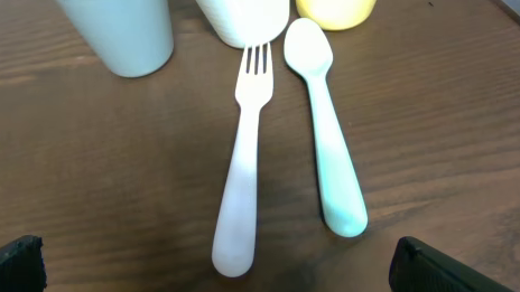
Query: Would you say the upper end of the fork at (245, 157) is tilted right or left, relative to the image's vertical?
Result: Right
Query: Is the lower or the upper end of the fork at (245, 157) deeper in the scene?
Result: Upper
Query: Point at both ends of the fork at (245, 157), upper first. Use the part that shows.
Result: (261, 42) and (228, 276)
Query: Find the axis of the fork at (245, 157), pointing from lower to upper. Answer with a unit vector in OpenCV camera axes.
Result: (0.10, -0.82, 0.56)
